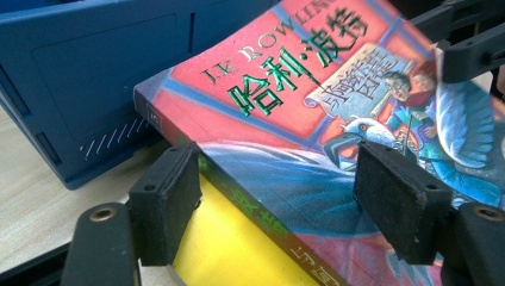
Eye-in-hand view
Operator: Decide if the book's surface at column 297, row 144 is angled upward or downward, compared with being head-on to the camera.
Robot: Up.
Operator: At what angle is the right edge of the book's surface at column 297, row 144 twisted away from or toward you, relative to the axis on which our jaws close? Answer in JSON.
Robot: {"direction": "away", "degrees": 14}
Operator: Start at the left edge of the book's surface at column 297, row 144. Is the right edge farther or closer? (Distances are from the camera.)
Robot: Farther.
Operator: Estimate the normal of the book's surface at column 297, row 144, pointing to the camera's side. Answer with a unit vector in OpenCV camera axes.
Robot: [0.25, -0.49, -0.83]
